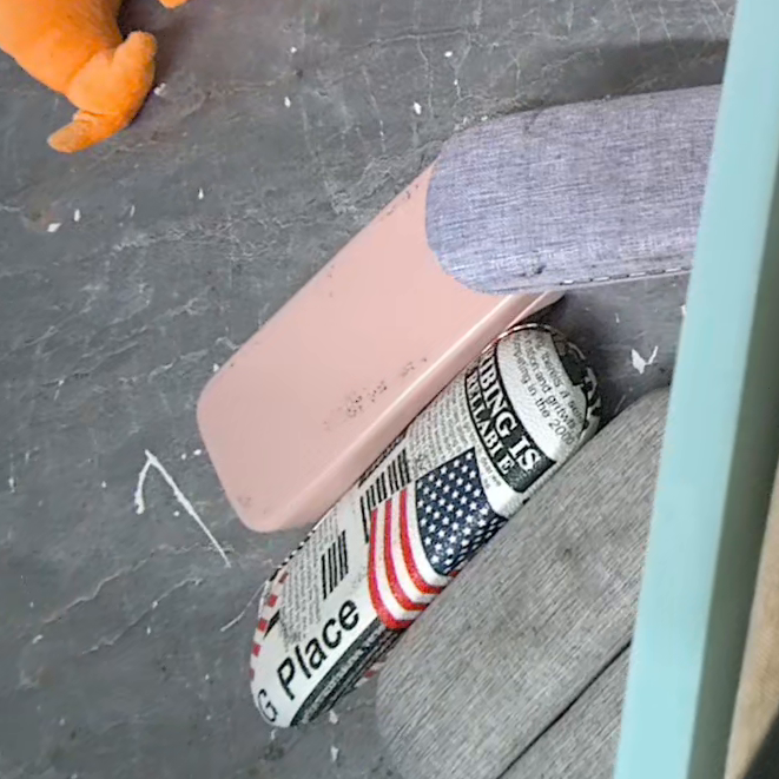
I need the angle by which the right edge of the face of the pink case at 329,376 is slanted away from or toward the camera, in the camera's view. 49° toward
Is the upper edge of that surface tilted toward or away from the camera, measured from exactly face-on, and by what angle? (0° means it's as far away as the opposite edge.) 2° away
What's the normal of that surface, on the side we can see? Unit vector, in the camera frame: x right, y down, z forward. x=-0.72, y=-0.01, z=-0.70
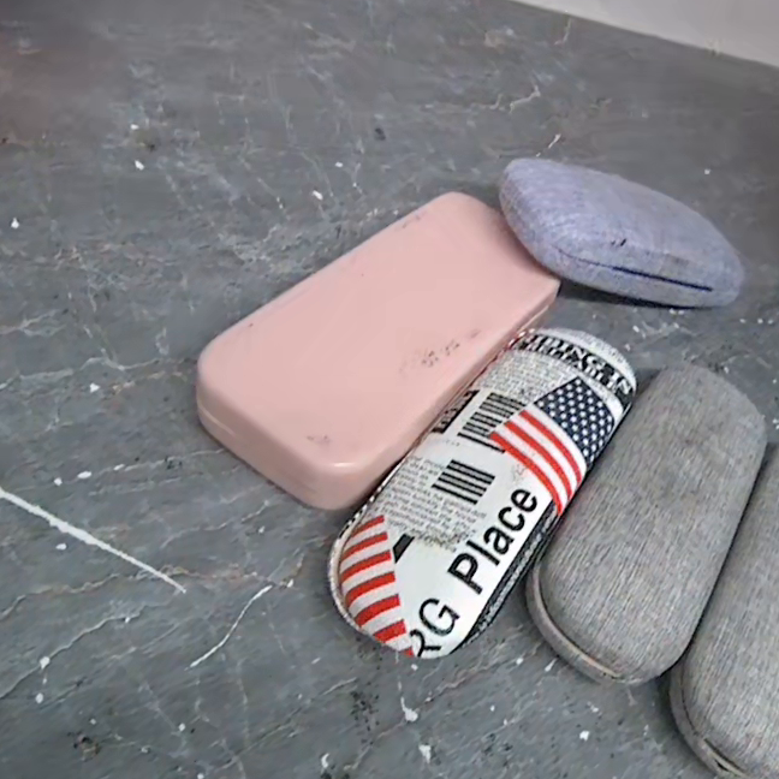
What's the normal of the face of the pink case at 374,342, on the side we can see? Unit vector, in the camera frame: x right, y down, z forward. x=0.20, y=-0.62, z=-0.76
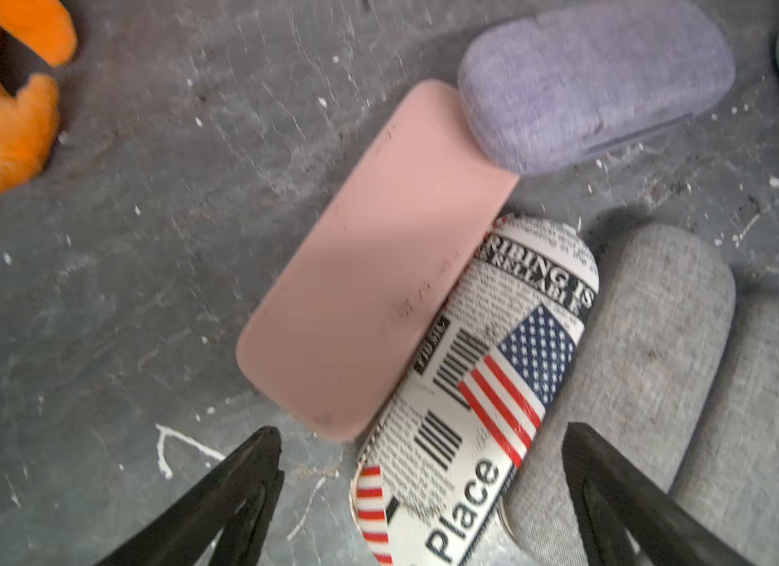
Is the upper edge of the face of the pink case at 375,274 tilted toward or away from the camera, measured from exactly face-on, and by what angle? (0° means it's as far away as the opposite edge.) 5° away
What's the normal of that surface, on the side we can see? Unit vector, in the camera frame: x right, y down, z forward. x=-0.09, y=-0.07, z=-0.99
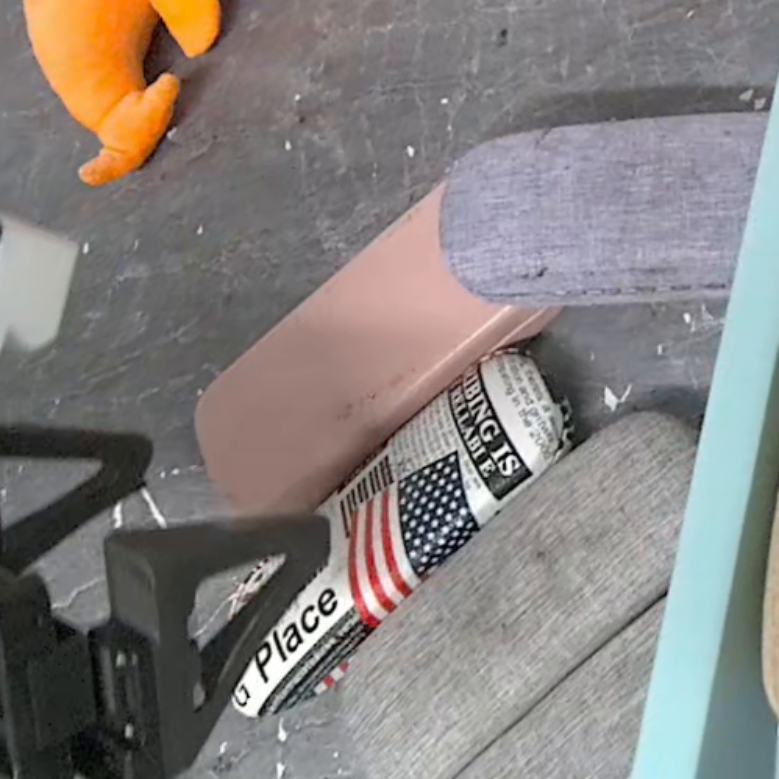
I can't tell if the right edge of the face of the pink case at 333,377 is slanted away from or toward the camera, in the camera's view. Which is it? Toward
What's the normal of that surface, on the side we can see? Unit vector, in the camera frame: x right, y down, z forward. x=-0.60, y=-0.26, z=-0.76
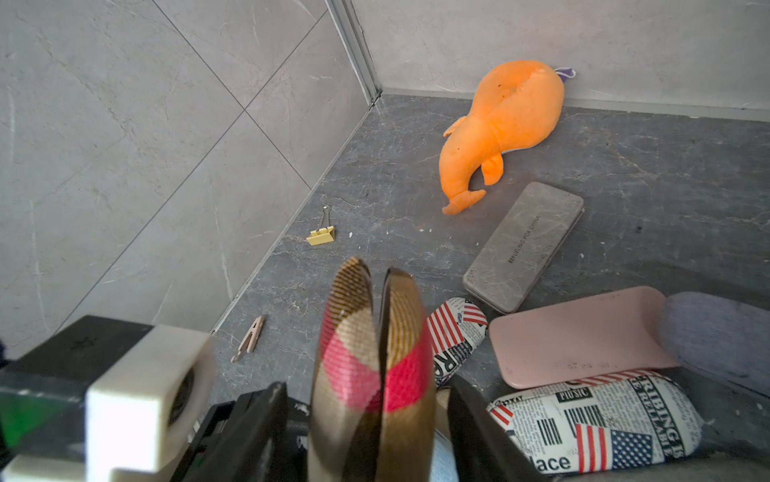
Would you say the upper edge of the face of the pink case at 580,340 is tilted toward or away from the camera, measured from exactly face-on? Away
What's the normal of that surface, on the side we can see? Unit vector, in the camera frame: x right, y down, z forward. x=-0.38, y=-0.50, z=-0.78
